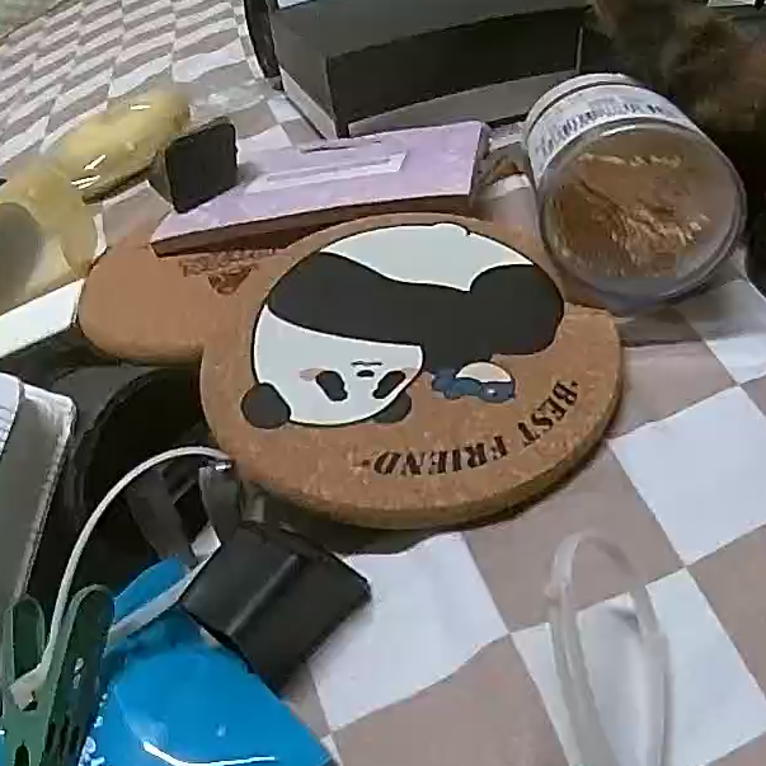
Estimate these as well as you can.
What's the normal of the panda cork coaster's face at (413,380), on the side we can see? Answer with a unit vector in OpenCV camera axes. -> x=0.03, y=-0.60, z=-0.80
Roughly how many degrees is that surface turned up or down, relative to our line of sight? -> 37° up
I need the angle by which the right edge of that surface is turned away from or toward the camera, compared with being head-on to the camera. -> 5° away
